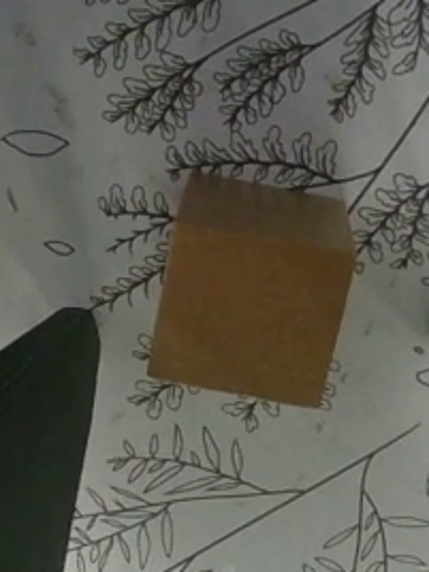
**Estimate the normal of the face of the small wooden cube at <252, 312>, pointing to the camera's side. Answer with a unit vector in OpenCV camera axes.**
x=-0.05, y=0.38, z=-0.92

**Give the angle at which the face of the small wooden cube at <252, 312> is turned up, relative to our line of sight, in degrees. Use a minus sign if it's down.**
-24

